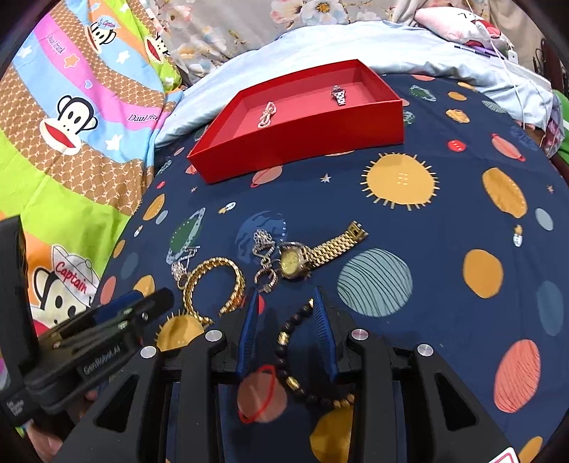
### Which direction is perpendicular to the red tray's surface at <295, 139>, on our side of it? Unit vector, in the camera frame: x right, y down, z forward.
[-0.09, 0.83, -0.55]

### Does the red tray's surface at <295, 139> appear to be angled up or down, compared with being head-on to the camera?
down

